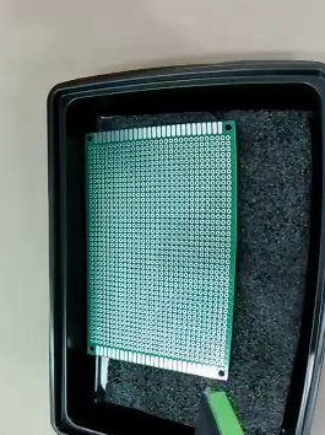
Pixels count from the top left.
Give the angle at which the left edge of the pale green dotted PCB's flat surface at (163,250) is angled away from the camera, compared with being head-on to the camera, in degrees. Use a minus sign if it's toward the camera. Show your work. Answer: Normal (right, down, forward): x=-0.37, y=0.02, z=-0.93
Result: 21
